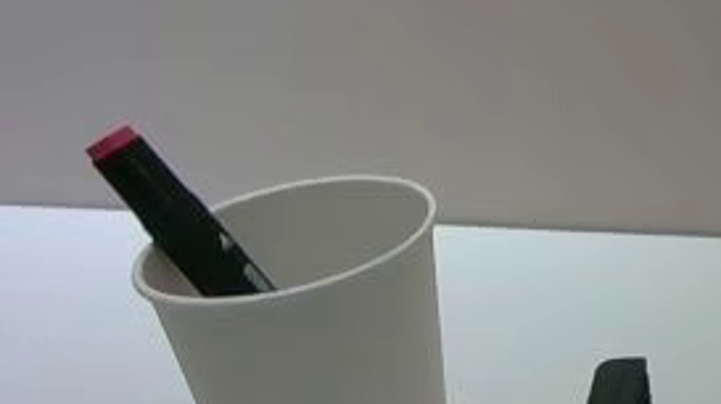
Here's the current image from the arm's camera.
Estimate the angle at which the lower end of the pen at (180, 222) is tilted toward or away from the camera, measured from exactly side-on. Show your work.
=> Ends: lower (251, 305); upper (105, 135)
Axis, upper to lower (right, down, forward): [0.57, 0.79, 0.20]
Result: Away from the camera by 8 degrees.
